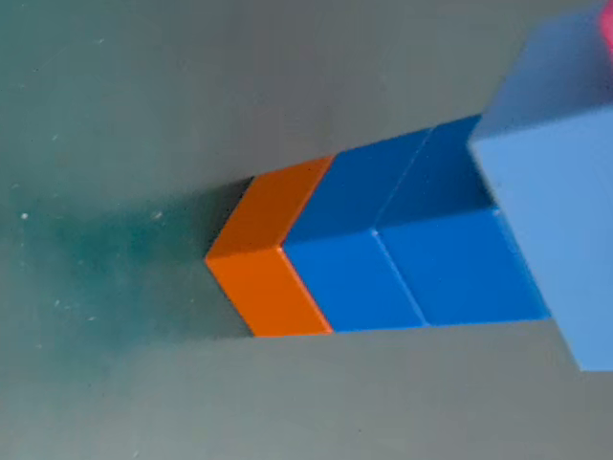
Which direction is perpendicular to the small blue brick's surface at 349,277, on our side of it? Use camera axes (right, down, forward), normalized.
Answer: x=-0.42, y=0.59, z=-0.69
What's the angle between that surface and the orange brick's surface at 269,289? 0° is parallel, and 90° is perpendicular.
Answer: 3 degrees
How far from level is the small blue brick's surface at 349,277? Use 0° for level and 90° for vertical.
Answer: 85 degrees
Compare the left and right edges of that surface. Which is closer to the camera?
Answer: Right
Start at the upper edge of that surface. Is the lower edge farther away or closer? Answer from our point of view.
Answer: Farther away
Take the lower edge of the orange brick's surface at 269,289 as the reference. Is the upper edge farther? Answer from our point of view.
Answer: No
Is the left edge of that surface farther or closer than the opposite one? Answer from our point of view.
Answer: Farther
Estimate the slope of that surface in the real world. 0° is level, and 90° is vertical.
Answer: 84 degrees
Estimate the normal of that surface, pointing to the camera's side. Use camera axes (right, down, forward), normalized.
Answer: x=-0.41, y=0.64, z=-0.66
